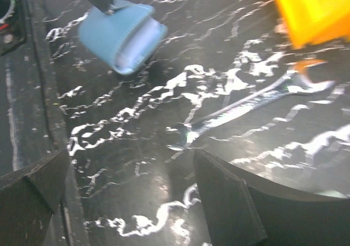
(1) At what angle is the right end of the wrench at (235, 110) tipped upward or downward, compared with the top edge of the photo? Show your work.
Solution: Ends: right (328, 66); left (165, 144)
Result: 26 degrees up.
